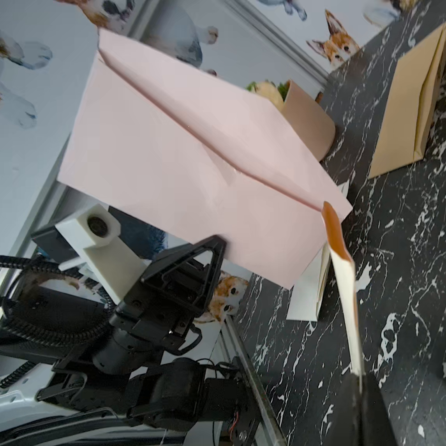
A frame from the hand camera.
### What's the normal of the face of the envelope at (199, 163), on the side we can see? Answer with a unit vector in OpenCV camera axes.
x=-0.30, y=0.45, z=-0.84

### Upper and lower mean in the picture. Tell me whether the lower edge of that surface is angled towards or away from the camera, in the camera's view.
away from the camera

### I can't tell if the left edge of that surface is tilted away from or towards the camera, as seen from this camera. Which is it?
away from the camera

